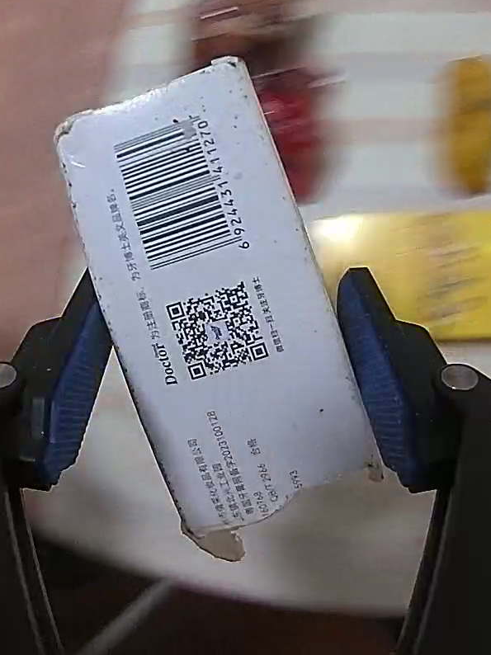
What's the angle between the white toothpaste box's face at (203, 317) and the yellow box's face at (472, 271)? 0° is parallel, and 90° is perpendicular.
15 degrees
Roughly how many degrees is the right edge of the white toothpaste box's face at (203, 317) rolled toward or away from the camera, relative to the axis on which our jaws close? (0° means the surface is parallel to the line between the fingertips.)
2 degrees toward
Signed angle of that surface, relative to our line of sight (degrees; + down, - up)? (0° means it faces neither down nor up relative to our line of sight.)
0
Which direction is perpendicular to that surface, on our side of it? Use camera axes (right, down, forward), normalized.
x=0.01, y=0.02, z=-1.00
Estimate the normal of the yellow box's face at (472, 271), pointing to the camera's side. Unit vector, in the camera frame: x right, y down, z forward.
x=-0.25, y=-0.01, z=-0.97
